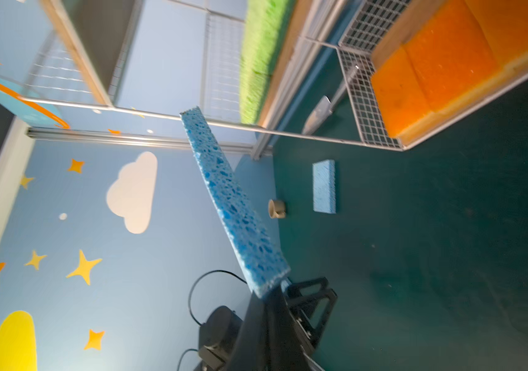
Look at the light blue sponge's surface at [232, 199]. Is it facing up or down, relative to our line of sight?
up
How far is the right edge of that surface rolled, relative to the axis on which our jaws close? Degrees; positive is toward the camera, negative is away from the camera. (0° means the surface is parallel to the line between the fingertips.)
-3
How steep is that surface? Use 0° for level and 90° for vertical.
80 deg
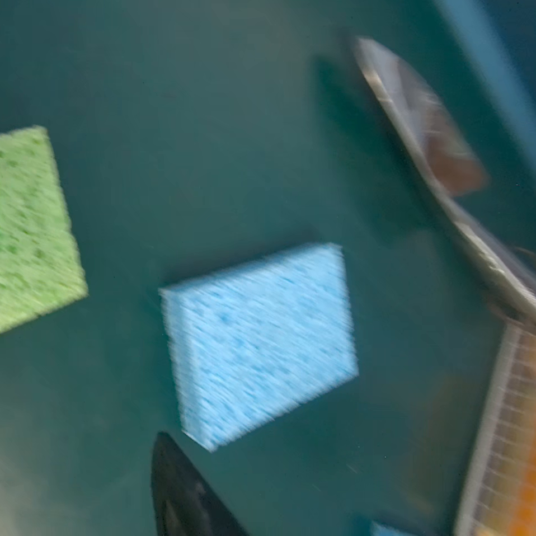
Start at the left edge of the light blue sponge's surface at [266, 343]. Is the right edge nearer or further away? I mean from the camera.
further away
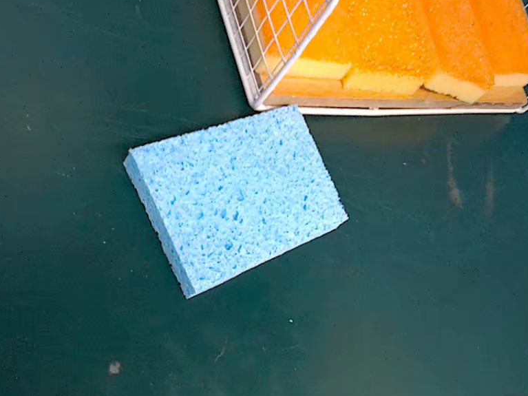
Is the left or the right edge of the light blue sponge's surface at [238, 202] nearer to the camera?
the left edge
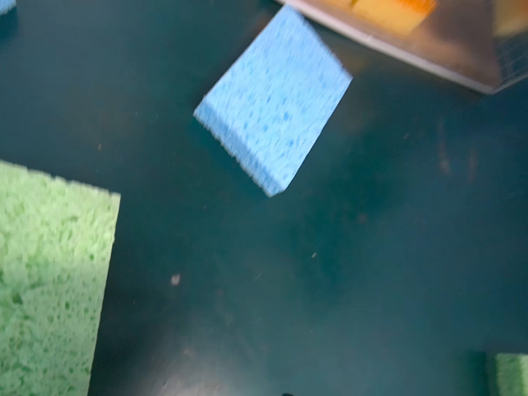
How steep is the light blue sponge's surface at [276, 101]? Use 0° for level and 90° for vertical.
0 deg
